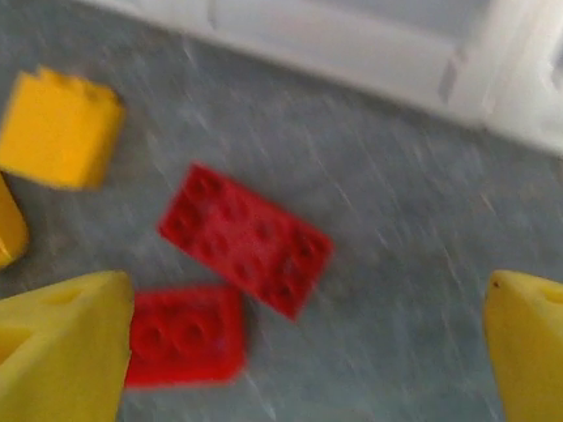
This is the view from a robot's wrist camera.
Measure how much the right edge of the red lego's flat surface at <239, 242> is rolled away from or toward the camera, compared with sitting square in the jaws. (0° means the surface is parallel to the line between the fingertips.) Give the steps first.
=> Normal (right, down, forward): x=-0.24, y=-0.02, z=-0.97
Line between the fingertips: x=1.00, y=0.00, z=-0.05
Result: 11 degrees toward the camera
